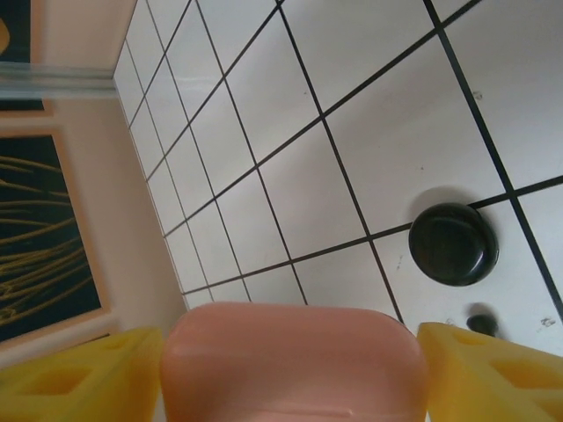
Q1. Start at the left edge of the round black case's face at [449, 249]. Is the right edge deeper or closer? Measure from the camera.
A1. Closer.

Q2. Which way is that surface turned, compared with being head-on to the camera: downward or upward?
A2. Down.

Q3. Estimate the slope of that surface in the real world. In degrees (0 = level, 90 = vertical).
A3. 3°.

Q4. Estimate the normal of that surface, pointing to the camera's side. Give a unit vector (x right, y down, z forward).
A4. [-0.73, 0.17, -0.66]

